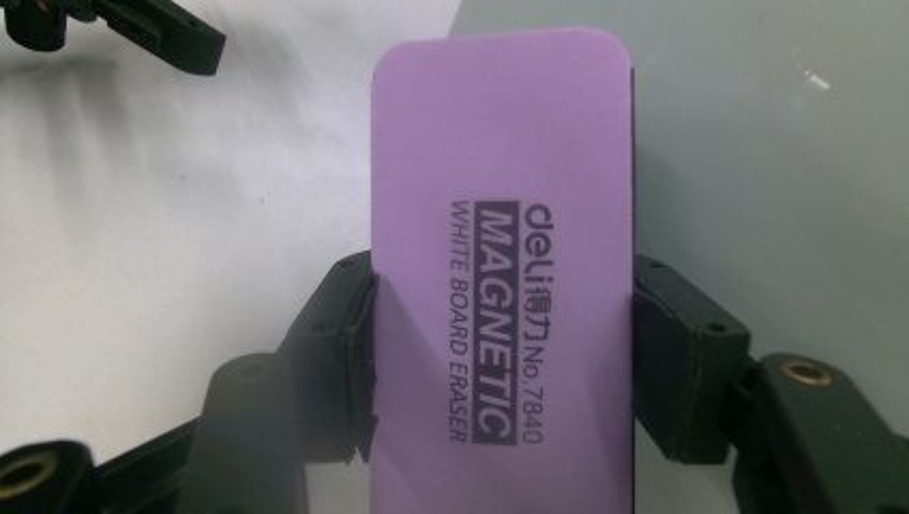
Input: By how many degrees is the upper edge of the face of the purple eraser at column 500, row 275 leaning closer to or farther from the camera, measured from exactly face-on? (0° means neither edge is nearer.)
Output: closer to the camera by 4°
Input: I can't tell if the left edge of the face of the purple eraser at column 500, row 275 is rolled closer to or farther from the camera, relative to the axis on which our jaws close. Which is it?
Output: farther from the camera
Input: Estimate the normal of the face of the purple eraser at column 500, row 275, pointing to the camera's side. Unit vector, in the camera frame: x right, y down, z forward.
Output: x=-0.19, y=0.02, z=-0.98
